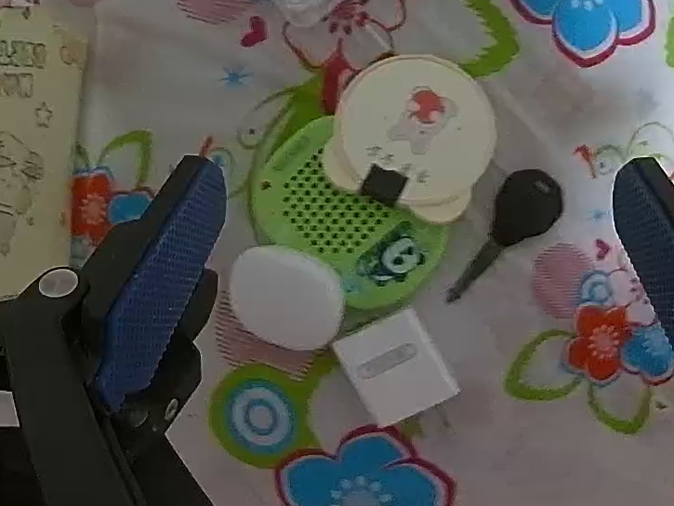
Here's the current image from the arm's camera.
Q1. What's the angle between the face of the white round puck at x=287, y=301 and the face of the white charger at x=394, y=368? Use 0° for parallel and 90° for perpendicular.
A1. 13 degrees.

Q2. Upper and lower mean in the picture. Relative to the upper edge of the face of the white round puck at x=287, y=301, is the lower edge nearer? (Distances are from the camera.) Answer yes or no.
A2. No.

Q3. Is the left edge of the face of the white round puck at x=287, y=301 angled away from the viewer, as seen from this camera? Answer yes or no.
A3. Yes.

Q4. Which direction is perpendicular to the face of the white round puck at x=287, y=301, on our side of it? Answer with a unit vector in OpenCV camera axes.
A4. x=-0.35, y=0.16, z=-0.92

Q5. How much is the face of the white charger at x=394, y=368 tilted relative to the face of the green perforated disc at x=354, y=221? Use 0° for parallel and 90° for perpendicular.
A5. 2 degrees.

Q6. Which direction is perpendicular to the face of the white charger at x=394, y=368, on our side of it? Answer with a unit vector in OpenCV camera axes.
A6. x=-0.20, y=-0.01, z=-0.98

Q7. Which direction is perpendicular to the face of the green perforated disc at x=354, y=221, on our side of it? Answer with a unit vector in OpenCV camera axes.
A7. x=-0.19, y=0.03, z=-0.98

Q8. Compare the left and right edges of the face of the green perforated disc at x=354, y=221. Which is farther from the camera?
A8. Left.

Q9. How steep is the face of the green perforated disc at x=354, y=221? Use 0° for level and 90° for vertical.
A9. 1 degree.

